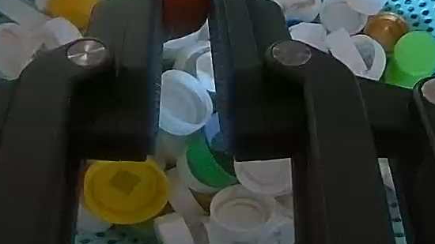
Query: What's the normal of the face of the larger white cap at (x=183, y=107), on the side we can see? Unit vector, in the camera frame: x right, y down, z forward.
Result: (-0.13, 0.30, -0.95)
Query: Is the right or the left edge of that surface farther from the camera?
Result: Left.
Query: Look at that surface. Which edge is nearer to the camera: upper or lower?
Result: Upper.
